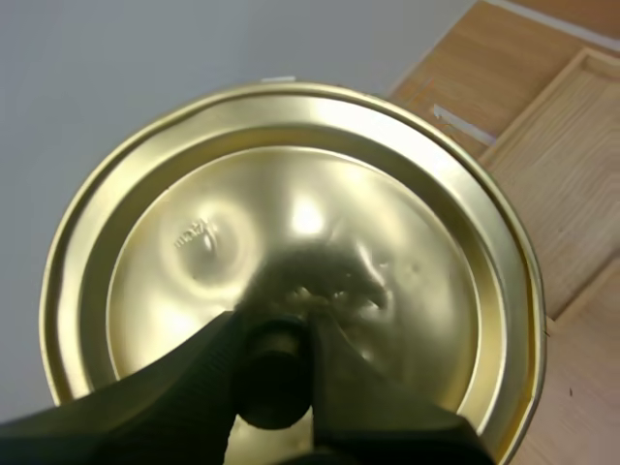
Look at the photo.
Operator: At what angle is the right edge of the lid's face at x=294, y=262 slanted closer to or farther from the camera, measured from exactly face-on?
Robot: Closer to the camera by 4°
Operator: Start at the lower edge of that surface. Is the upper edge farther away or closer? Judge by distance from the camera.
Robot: Closer
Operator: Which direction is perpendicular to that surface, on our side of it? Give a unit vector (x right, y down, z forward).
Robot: [-0.03, 0.09, -1.00]
